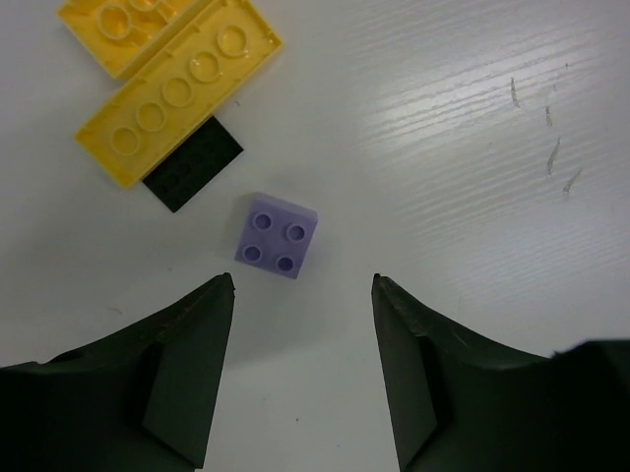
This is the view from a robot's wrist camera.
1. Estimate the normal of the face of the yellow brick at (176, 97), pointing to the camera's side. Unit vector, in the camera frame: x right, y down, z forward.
x=0.13, y=0.25, z=-0.96
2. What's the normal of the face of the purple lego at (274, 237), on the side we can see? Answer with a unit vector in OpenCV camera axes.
x=0.05, y=0.28, z=-0.96
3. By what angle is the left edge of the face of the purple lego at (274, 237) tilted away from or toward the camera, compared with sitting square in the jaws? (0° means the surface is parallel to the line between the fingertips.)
toward by 3 degrees
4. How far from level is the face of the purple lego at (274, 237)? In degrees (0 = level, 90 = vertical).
1 degree
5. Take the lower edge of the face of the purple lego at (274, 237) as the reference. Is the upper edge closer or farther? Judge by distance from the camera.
closer
